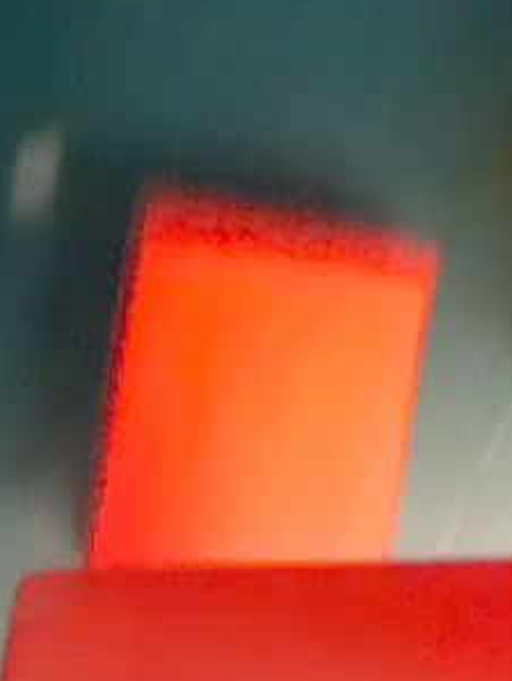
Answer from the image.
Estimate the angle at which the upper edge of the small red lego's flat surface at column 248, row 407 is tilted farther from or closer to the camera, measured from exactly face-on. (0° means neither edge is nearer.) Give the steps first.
Normal (right, down, forward): [0.13, 0.24, -0.96]
Result: closer to the camera by 16 degrees
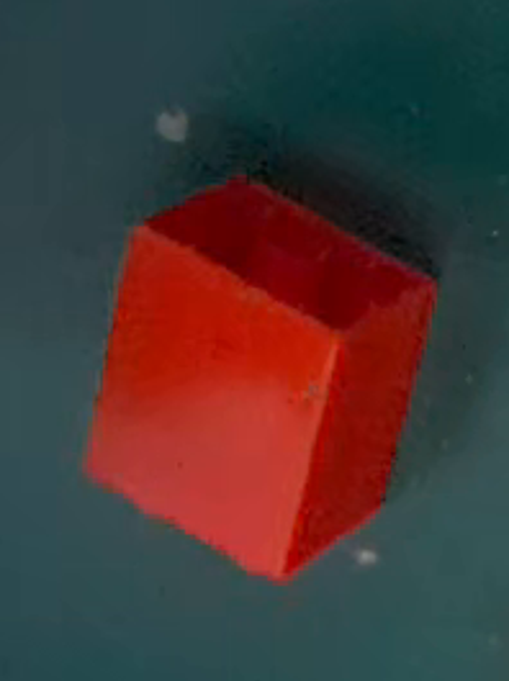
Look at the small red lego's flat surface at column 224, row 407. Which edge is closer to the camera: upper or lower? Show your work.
Normal (right, down, forward): [-0.69, 0.36, -0.63]
Result: the upper edge
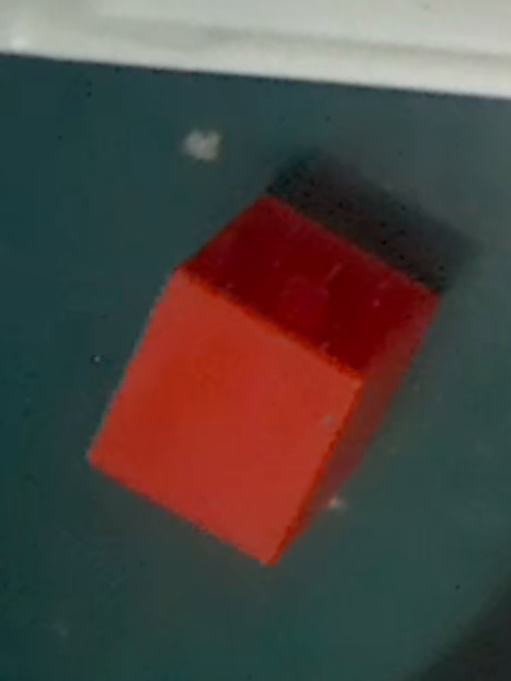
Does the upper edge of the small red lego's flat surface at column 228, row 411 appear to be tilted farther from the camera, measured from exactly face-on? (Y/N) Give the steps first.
Normal (right, down, forward): [-0.58, 0.57, -0.59]
Result: N
